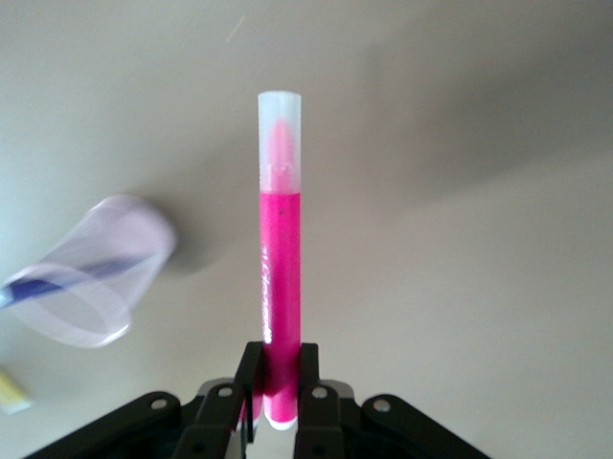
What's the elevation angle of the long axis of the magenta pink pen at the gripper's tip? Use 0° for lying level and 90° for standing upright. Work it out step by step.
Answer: Ends: upper <279, 92>; lower <282, 429>
Axis, lower to upper (right, down, forward): (0.00, -0.99, -0.17)
Up: (-0.16, 0.60, -0.79)
Result: 27°
